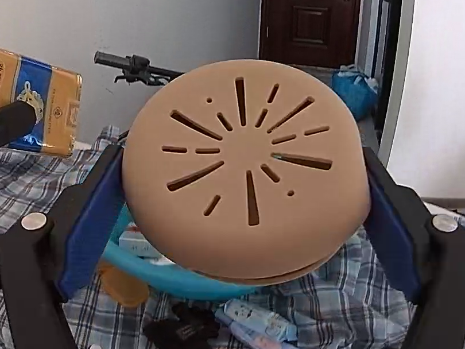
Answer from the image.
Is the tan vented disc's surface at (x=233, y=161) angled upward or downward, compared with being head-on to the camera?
up
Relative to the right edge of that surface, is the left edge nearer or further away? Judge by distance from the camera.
further away
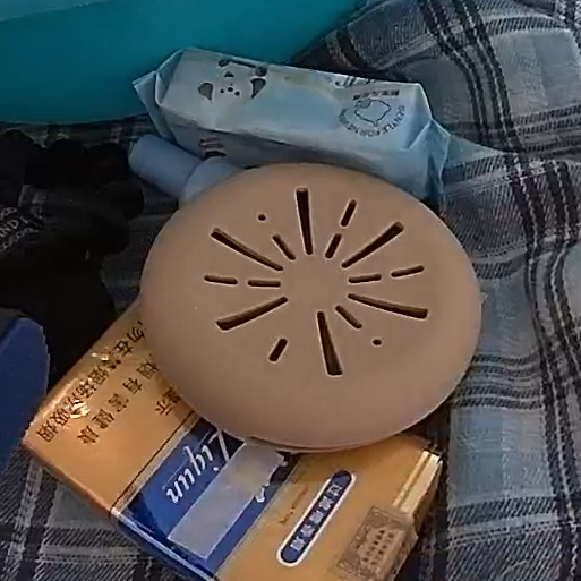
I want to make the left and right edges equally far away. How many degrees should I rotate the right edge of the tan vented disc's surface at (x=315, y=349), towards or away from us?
turn it 7 deg towards us
